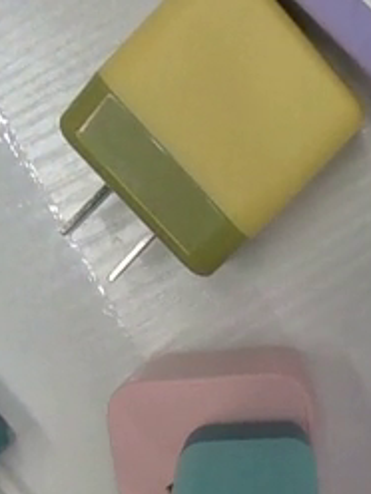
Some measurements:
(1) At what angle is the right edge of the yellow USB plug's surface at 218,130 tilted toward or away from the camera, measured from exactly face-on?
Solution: toward the camera by 7°
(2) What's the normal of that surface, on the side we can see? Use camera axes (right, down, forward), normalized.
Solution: (-0.16, 0.12, -0.98)
